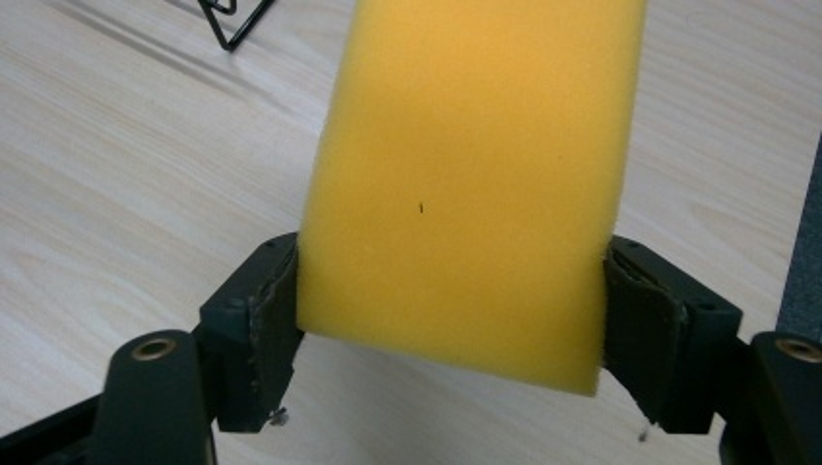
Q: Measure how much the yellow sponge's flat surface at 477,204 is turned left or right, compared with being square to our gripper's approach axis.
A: left by 3°
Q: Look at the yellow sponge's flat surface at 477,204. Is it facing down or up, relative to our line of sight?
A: up
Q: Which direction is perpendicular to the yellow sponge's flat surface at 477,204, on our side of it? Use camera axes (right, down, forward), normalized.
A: (-0.04, -0.09, -1.00)
